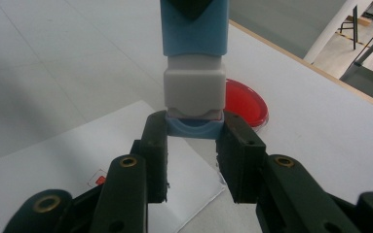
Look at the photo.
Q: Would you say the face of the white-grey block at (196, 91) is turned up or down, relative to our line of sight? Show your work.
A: Normal (right, down, forward): [-0.02, 0.52, -0.85]
Result: Down.
